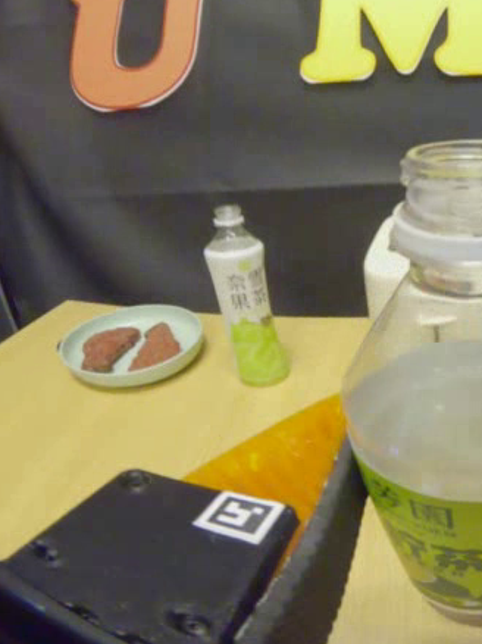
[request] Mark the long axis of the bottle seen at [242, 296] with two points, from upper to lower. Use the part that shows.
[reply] [225, 205] and [267, 384]
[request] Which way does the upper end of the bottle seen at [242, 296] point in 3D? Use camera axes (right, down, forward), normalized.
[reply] (-0.19, -0.92, -0.35)
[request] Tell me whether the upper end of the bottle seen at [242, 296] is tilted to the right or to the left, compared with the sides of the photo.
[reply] Left
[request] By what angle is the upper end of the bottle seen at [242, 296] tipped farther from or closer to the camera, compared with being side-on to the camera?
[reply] Closer by 18 deg
